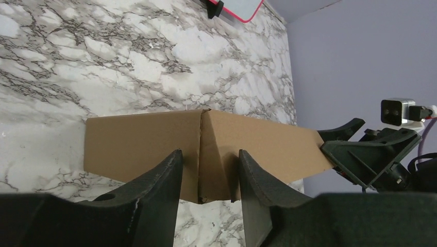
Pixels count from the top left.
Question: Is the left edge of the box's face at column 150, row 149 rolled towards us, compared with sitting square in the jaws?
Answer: no

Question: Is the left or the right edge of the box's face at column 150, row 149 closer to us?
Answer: the right edge

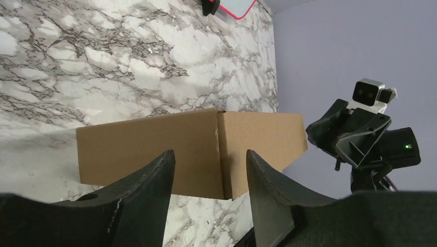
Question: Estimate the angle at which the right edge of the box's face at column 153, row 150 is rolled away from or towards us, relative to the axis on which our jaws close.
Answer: towards us by 31 deg

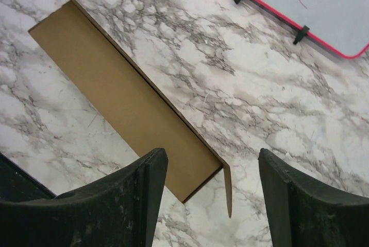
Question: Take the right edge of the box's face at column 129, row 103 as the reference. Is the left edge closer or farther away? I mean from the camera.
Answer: farther away

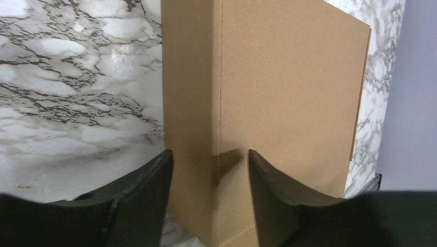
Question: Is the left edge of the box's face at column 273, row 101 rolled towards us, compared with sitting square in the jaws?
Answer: yes

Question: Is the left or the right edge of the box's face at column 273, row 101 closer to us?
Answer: the left edge

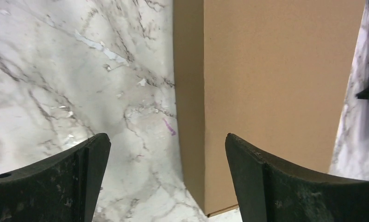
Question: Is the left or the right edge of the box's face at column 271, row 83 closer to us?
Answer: the left edge

